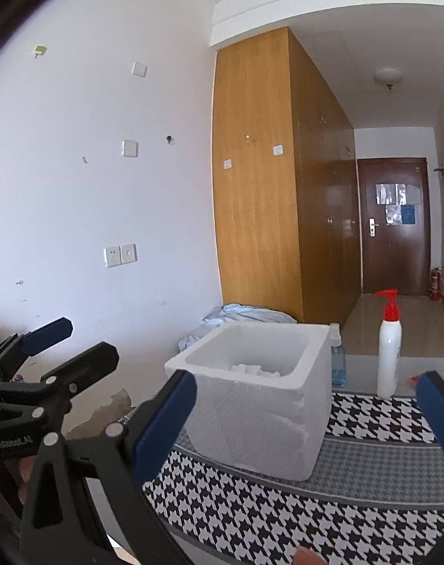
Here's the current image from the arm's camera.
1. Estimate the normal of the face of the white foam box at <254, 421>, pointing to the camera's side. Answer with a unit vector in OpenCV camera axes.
[-0.51, 0.21, -0.83]
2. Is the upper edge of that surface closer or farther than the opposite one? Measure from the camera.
closer
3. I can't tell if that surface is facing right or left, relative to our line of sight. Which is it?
left
